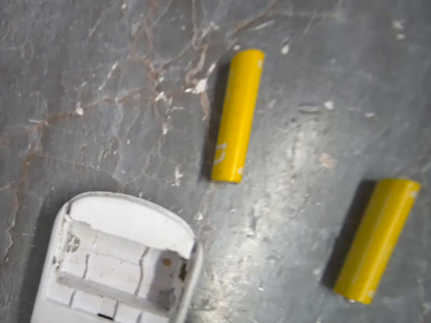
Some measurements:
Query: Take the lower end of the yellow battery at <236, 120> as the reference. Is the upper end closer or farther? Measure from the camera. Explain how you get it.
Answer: Ends: upper <249, 49>; lower <225, 181>
Axis, lower to upper (right, down, forward): [0.12, -0.98, 0.15]
Result: farther
